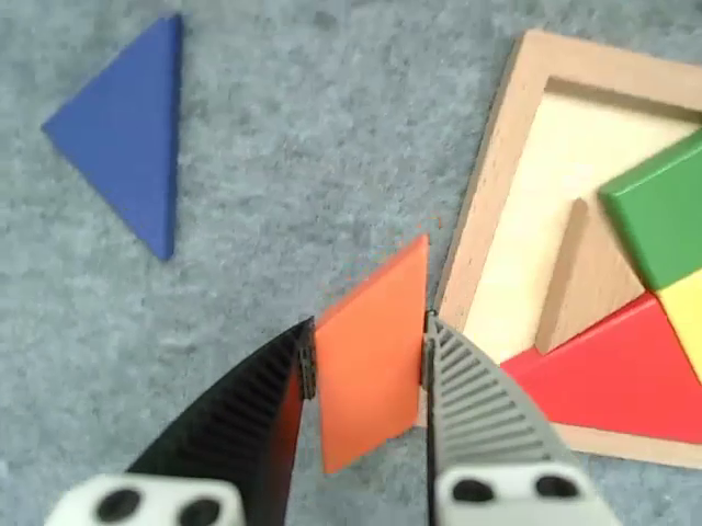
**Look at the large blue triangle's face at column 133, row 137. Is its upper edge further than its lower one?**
Nope.

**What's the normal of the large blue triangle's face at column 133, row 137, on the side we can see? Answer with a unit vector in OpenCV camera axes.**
[0.00, 0.36, -0.93]

